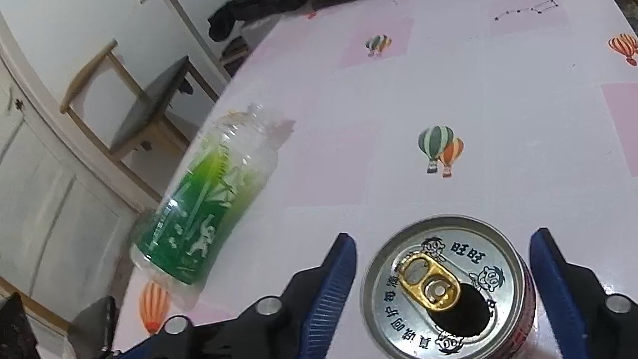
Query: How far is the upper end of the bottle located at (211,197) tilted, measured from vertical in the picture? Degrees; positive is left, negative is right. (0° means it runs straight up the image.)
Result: -30
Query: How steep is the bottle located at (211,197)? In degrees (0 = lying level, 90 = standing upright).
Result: 2°
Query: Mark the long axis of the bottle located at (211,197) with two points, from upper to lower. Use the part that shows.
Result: (272,104) and (161,295)
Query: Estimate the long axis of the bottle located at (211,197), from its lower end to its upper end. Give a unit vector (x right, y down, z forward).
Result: x=0.48, y=-0.82, z=0.30
